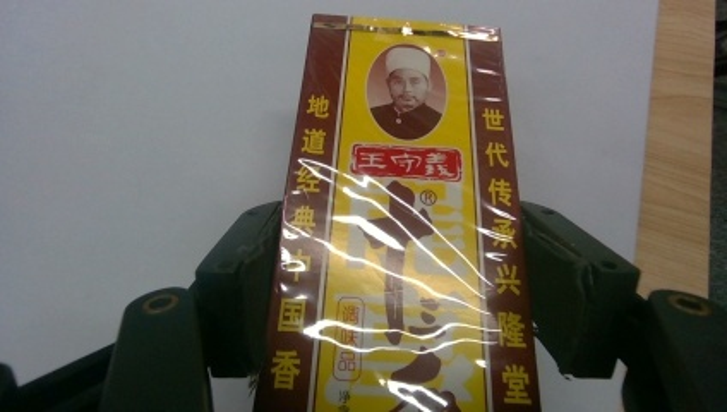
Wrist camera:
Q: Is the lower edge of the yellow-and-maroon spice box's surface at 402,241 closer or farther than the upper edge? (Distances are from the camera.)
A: Closer.
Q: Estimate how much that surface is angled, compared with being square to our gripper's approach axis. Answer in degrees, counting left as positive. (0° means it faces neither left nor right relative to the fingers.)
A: -1
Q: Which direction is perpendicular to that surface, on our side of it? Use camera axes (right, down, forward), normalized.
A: x=0.02, y=-0.37, z=-0.93
